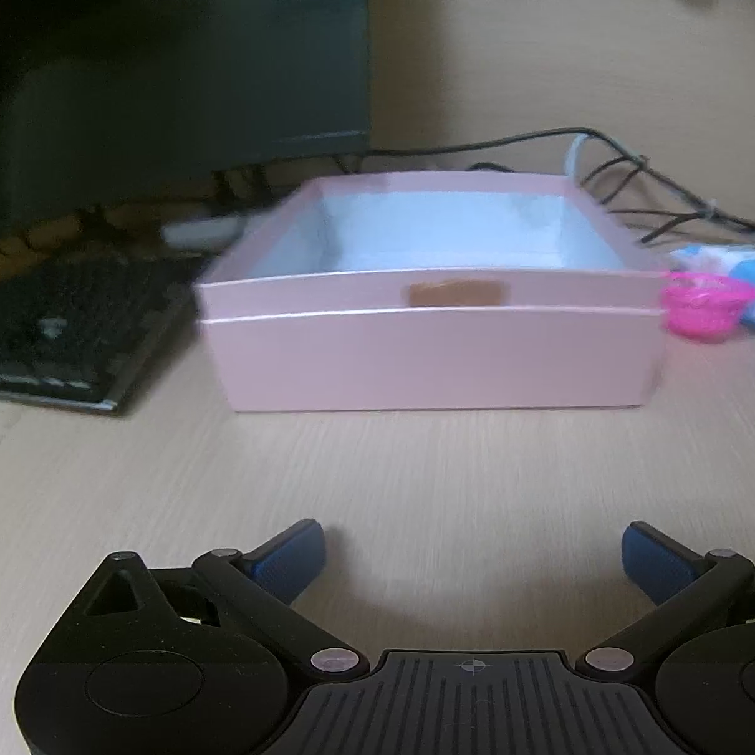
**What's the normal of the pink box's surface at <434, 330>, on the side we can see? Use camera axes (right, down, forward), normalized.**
x=-0.11, y=0.55, z=-0.83

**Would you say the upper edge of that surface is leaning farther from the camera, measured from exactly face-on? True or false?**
False.

